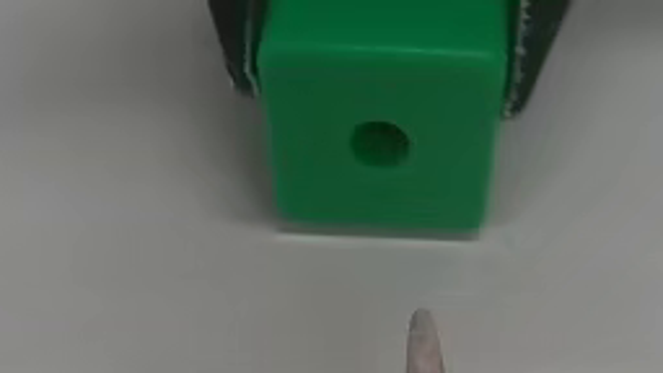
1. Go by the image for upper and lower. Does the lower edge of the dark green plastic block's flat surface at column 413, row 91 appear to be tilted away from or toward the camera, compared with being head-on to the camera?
away
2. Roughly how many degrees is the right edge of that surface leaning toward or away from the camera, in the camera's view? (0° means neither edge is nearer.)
4 degrees toward
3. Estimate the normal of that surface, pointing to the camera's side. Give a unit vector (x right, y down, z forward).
(-0.10, 0.69, -0.72)
